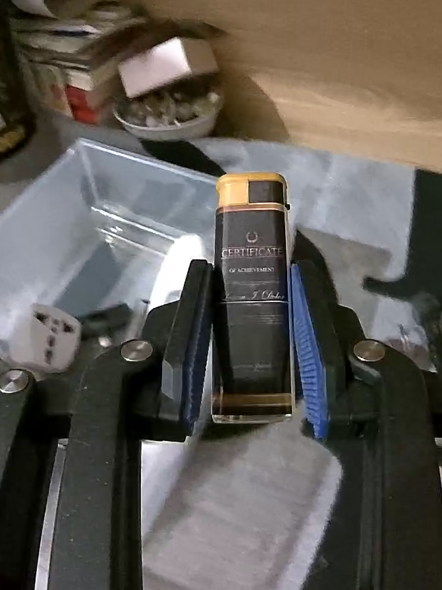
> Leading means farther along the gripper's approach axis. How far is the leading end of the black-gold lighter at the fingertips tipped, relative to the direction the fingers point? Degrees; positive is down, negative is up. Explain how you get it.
Ends: upper column 251, row 173; lower column 254, row 422
Axis, lower to upper (right, down, forward): (0.01, -0.99, 0.14)
Fingers: (0.06, -0.52, 0.85)
Result: -51
